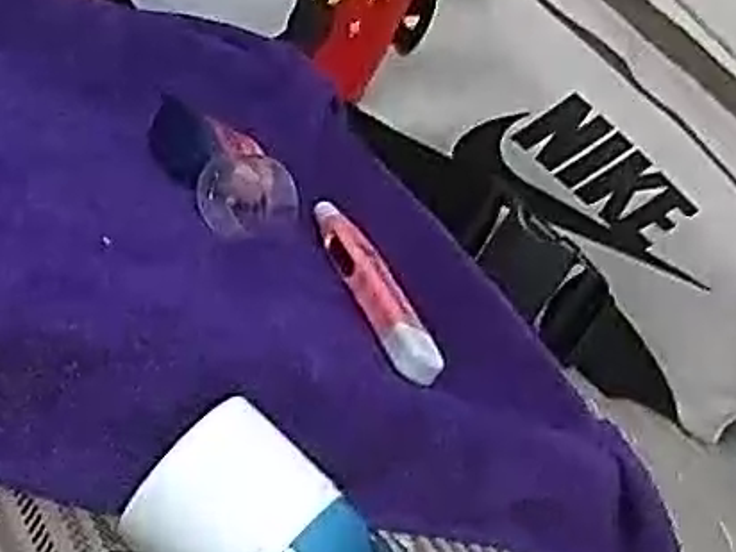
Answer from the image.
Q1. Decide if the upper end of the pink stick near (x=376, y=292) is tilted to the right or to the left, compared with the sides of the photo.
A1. left

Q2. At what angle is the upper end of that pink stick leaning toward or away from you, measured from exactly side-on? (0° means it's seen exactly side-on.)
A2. away by 47°

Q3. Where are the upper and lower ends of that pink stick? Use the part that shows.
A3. (x=318, y=203) and (x=430, y=384)

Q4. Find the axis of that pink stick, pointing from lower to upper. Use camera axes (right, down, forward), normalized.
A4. (-0.37, -0.57, 0.73)

